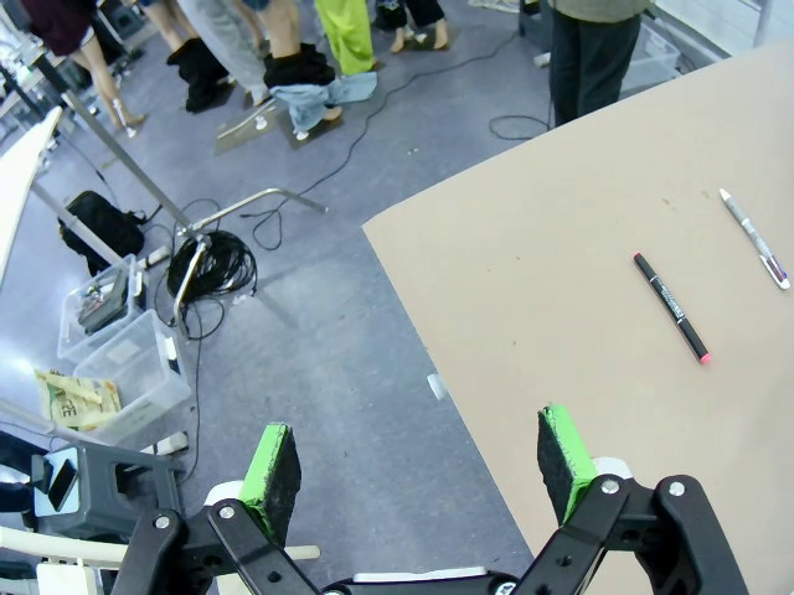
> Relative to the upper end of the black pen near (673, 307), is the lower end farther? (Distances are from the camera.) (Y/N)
N
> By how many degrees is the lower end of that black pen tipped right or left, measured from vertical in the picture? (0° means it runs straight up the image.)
34 degrees right
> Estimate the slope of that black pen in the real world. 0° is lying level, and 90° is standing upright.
0 degrees
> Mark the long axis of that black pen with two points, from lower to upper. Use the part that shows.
(707, 362) and (635, 253)
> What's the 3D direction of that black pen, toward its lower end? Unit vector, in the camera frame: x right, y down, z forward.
x=0.32, y=0.78, z=-0.54
